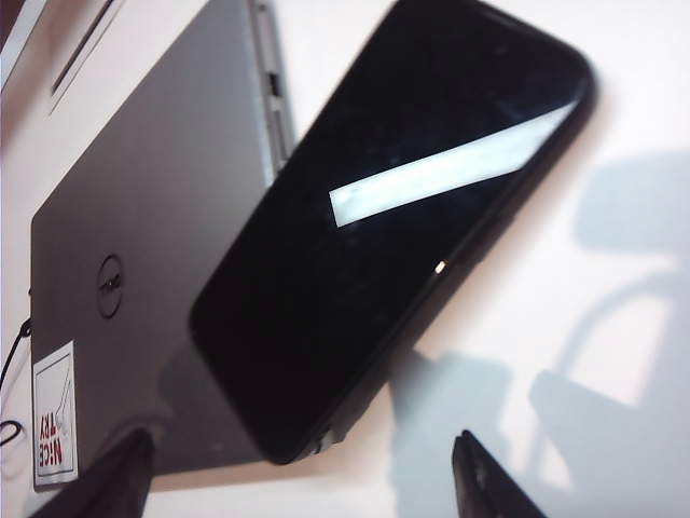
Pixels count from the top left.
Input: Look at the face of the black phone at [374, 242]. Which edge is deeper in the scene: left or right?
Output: Left
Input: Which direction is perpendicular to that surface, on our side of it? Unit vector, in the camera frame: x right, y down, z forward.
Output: [-0.58, -0.16, -0.80]
